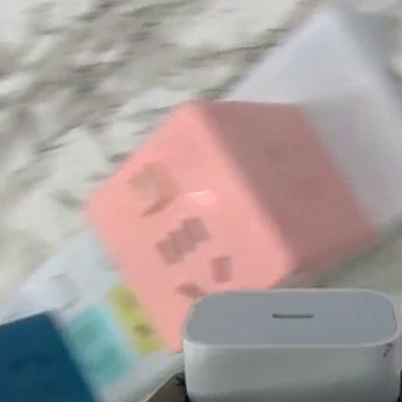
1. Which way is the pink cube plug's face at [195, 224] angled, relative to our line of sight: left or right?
left
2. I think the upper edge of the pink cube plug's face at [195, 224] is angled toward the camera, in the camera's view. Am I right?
yes
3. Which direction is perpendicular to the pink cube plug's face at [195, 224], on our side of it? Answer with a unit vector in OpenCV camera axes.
x=-0.60, y=0.09, z=-0.80
